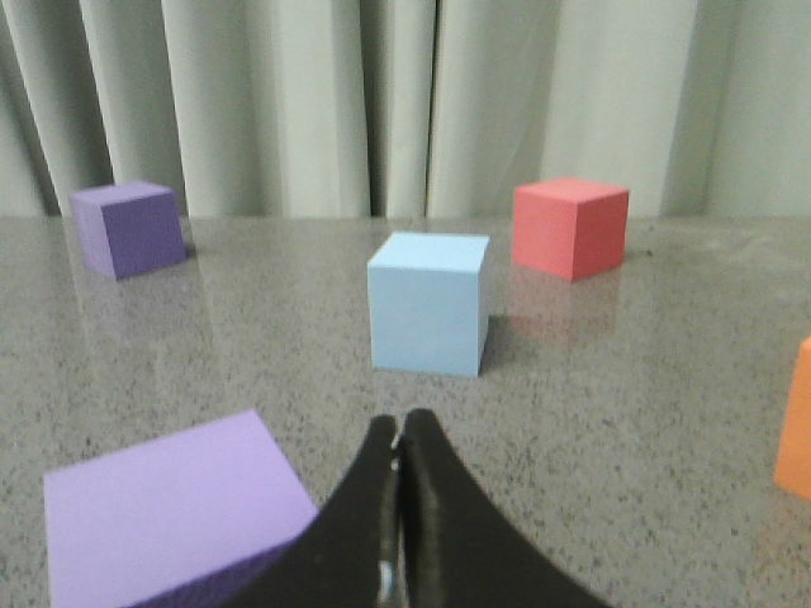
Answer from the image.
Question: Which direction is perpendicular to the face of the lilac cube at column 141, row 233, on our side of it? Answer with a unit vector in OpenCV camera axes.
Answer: (0.75, 0.22, -0.62)

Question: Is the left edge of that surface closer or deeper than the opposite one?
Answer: Closer.

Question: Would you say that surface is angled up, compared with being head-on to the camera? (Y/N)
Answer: N

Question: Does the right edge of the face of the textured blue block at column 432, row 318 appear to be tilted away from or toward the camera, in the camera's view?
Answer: Toward.

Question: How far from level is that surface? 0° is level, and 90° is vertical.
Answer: 88 degrees.

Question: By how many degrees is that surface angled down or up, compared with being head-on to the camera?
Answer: 23 degrees down.

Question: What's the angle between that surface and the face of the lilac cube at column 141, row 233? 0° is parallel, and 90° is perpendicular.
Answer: 62 degrees.

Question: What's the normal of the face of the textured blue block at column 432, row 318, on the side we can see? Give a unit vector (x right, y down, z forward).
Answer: (-0.23, 0.37, -0.90)

